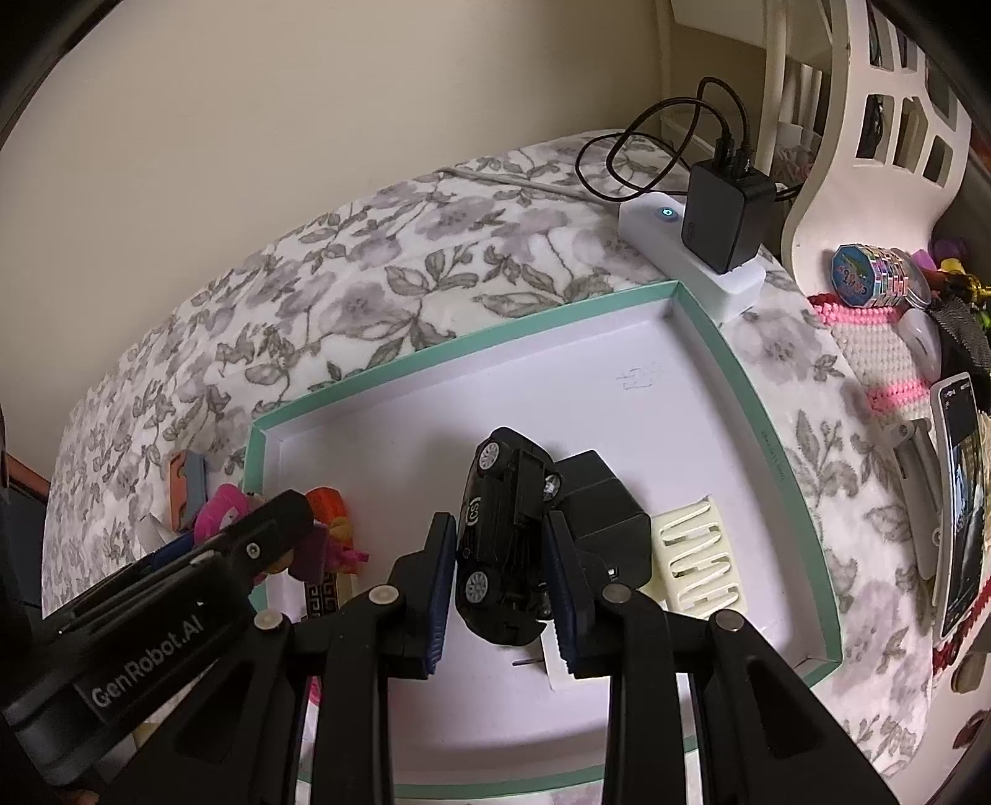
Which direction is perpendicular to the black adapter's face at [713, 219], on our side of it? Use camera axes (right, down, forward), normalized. x=-0.84, y=0.54, z=-0.08
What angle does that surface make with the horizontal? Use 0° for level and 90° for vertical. 89°.
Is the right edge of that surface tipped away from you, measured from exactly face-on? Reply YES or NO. NO
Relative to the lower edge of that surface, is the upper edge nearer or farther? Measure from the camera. Nearer.
